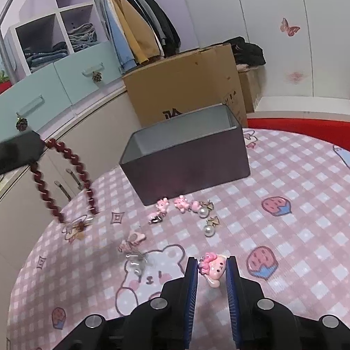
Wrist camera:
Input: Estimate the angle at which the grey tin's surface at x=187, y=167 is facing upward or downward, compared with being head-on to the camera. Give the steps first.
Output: Normal (right, down, forward): [-0.01, 0.55, -0.83]
Result: 32 deg down
